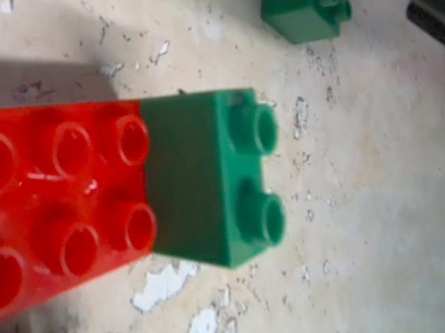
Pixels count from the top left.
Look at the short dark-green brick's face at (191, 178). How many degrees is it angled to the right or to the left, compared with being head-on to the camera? to the left by 23 degrees
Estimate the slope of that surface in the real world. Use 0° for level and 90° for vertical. 78 degrees
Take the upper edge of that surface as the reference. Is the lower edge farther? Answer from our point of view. yes
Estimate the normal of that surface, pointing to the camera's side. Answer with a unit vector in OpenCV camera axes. x=-0.32, y=0.12, z=-0.94
